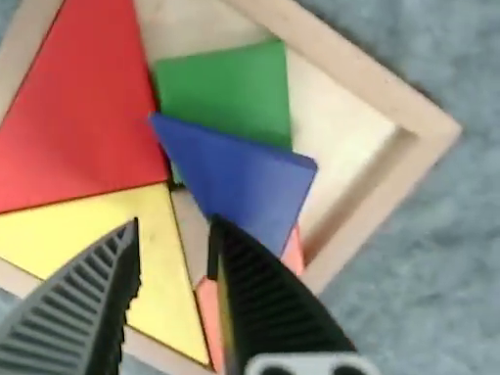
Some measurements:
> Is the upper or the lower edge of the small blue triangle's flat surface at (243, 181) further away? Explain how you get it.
Normal (right, down, forward): x=0.06, y=0.38, z=-0.92
Result: lower
